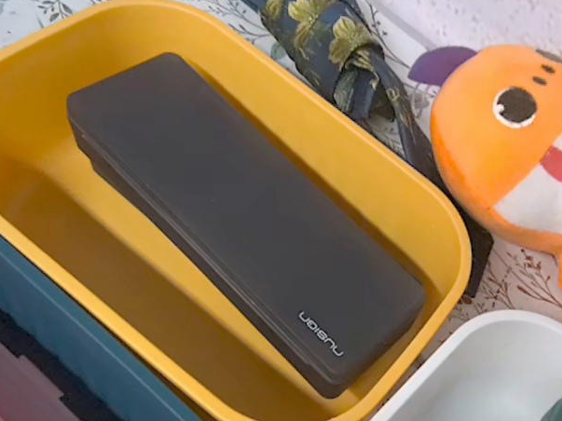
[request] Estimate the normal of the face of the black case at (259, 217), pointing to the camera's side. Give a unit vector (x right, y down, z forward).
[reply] x=0.07, y=-0.63, z=-0.78
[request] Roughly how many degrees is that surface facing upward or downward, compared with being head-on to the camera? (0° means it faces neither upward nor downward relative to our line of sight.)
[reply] upward by 38°
